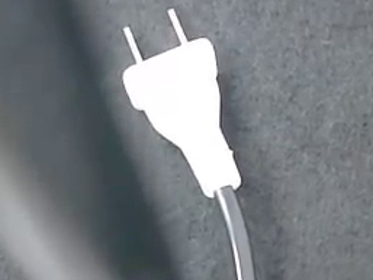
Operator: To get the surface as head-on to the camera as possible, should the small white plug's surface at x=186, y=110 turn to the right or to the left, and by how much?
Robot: Turn it 4 deg to the right.
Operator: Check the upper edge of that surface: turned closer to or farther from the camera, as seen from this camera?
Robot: Farther from the camera.
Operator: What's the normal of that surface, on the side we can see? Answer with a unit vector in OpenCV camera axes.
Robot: x=-0.07, y=-0.28, z=-0.96
